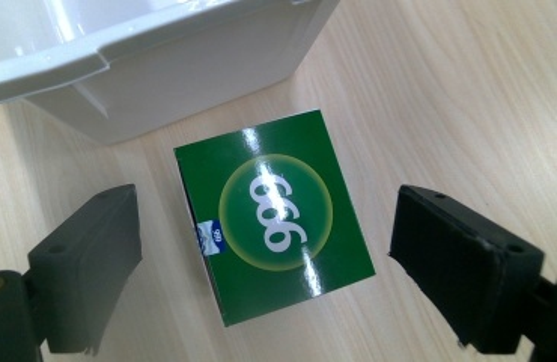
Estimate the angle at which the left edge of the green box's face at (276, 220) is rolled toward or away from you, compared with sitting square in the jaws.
4 deg toward me
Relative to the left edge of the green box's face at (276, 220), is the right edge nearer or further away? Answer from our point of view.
further away
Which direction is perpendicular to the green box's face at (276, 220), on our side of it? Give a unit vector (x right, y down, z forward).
[0.19, -0.14, -0.97]
